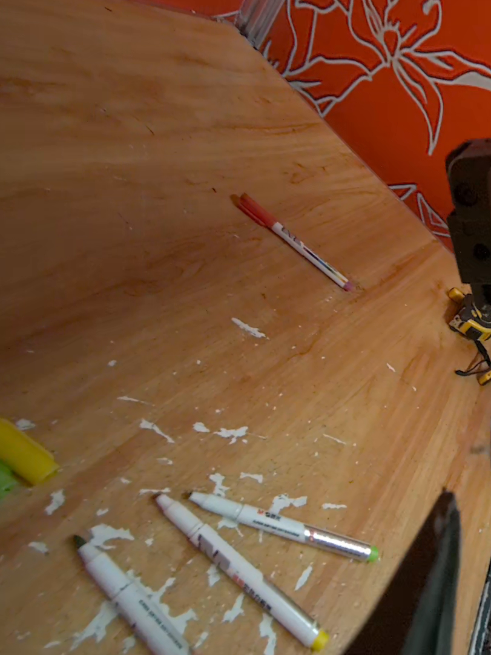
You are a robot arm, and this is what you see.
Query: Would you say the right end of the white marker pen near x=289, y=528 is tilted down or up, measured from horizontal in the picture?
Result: Down.
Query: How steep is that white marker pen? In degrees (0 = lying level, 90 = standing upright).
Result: 2 deg.
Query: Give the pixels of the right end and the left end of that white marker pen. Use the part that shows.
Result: x=379, y=557 and x=188, y=496
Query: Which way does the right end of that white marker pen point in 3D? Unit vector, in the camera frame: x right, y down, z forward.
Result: (0.85, 0.52, 0.05)
